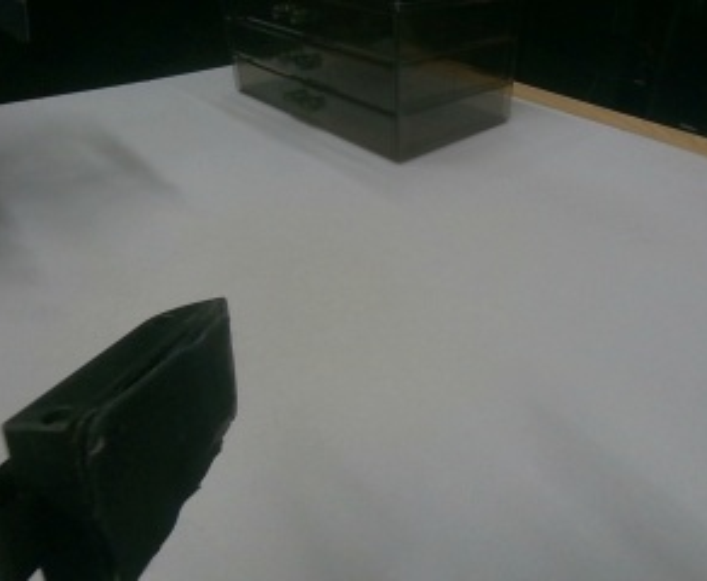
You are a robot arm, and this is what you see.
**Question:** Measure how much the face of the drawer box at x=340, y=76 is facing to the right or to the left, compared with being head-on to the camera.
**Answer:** 54 degrees left.

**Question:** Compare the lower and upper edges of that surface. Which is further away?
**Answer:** Lower.

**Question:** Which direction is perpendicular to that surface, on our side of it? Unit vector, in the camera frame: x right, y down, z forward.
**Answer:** [-0.77, 0.41, -0.48]

